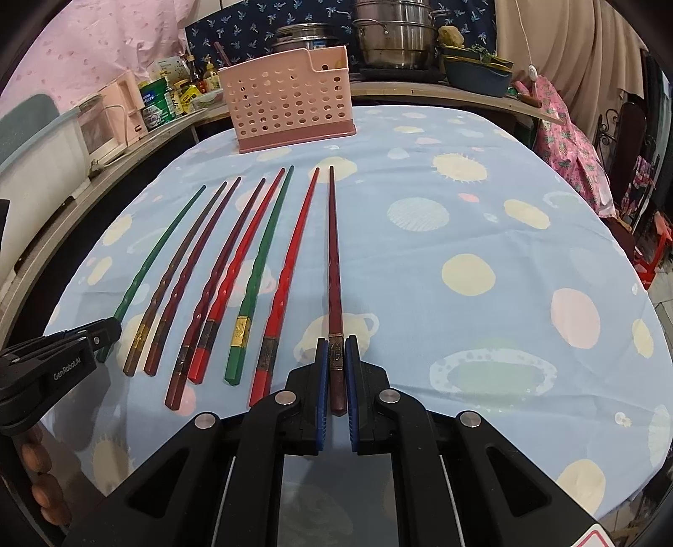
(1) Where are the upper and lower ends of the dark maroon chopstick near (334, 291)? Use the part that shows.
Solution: (331, 166) and (338, 416)
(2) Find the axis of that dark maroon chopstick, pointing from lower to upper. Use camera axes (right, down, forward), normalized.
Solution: x=-0.03, y=-0.74, z=0.68
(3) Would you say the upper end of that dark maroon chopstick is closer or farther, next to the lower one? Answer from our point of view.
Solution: Farther.
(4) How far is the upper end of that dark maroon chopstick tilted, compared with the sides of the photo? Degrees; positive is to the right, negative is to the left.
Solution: -2
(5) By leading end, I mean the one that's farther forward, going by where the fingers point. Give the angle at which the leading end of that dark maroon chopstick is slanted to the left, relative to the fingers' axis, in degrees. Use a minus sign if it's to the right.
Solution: 2
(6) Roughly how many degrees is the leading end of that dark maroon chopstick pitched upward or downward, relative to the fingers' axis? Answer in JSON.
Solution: {"direction": "up", "degrees": 35}
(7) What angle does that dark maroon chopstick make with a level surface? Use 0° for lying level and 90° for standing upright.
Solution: 0°.
